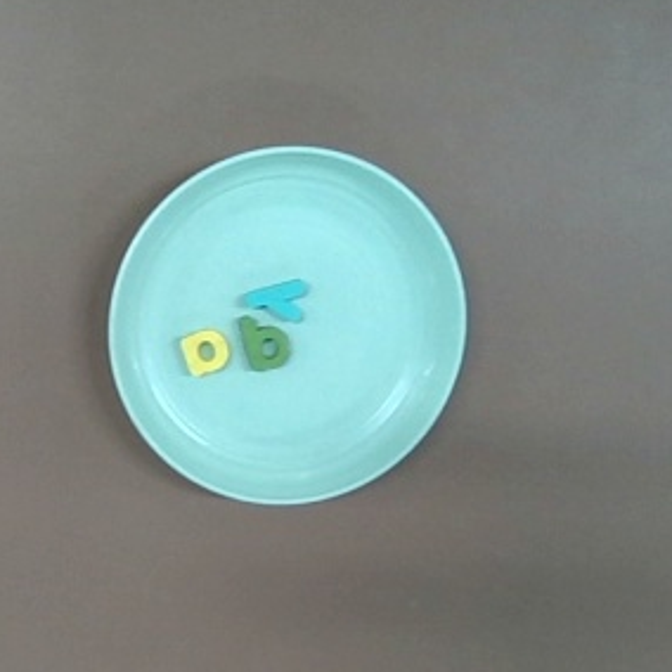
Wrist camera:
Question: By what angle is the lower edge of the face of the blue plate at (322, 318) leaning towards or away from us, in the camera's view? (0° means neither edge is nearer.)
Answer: 7° away from us

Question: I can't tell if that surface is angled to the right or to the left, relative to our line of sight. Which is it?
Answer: to the right

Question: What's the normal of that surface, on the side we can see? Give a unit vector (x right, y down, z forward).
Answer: x=0.21, y=0.14, z=-0.97

